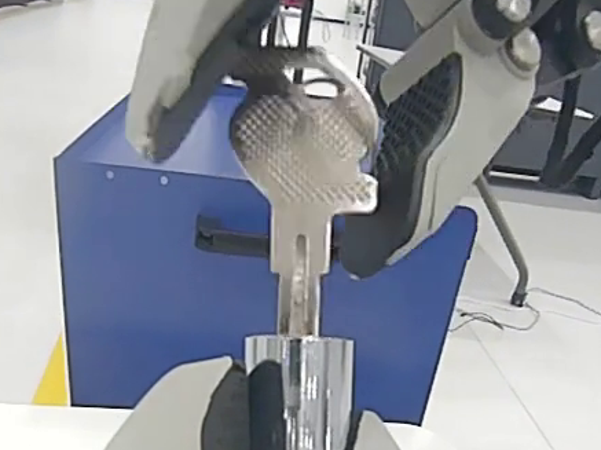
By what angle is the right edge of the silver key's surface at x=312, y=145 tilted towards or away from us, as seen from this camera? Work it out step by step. Normal (right, down, forward): [0.07, -0.04, -1.00]
Result: Away from us by 5 deg
